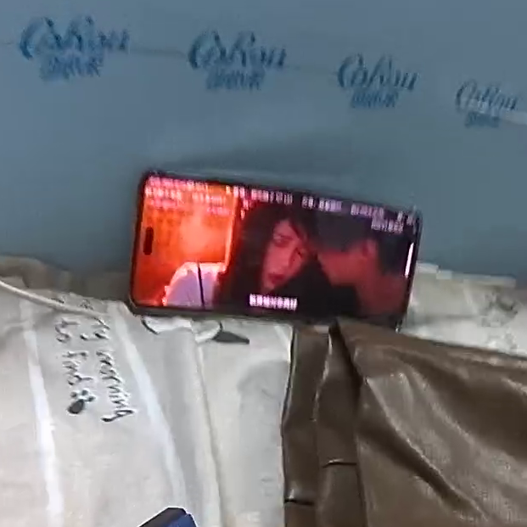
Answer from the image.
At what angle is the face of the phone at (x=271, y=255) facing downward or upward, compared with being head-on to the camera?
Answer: 3° downward
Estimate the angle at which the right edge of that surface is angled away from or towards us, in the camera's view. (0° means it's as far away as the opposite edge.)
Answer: 13° away from us
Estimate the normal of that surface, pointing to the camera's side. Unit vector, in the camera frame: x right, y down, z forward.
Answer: [0.21, 0.06, -0.98]
